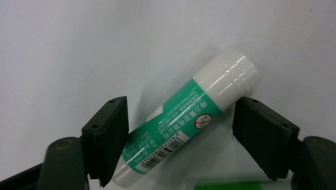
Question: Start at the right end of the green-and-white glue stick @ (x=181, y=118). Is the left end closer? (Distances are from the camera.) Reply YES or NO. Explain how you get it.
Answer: Ends: left (x=112, y=179); right (x=247, y=59)
Axis, right to left (right, down, forward): x=-0.72, y=0.67, z=0.16
Result: NO

